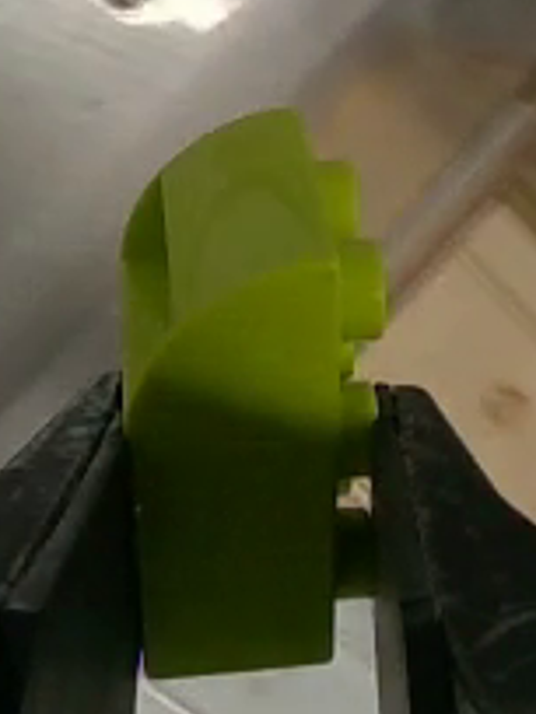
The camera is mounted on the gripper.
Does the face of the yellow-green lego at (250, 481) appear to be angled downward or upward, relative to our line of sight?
down
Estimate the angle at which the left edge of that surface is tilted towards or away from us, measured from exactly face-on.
5 degrees towards
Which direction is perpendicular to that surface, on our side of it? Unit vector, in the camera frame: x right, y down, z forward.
[0.08, 0.46, -0.88]
